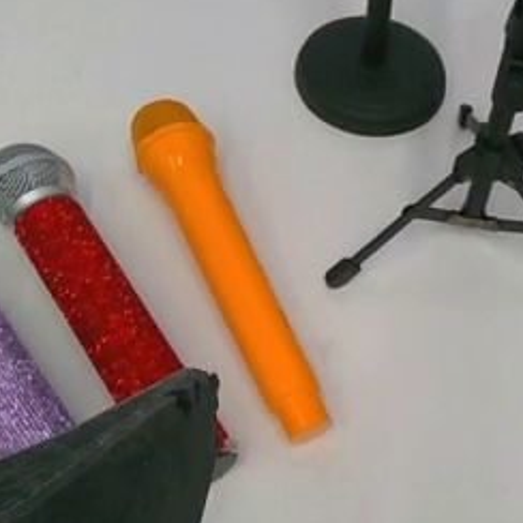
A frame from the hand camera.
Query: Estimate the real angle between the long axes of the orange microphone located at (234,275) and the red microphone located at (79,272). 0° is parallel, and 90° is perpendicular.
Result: 7 deg.
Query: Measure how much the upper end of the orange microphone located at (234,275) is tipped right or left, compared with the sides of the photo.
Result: 26 deg left.
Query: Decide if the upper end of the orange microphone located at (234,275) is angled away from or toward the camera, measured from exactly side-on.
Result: Away.
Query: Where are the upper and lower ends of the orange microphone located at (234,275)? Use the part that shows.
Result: (151,104) and (313,437)
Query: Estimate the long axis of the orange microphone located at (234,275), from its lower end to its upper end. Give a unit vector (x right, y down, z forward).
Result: (-0.39, -0.80, 0.46)
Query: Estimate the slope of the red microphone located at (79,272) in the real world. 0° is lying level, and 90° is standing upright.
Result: 3 deg.
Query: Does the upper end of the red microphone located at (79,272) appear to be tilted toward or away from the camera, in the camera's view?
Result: Away.
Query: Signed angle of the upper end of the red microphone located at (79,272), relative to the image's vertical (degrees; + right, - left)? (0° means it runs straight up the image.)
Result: -30
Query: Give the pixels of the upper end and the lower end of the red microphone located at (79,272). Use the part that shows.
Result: (6,148) and (147,388)
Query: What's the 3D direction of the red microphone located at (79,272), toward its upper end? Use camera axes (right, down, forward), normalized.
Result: (-0.49, -0.75, 0.44)
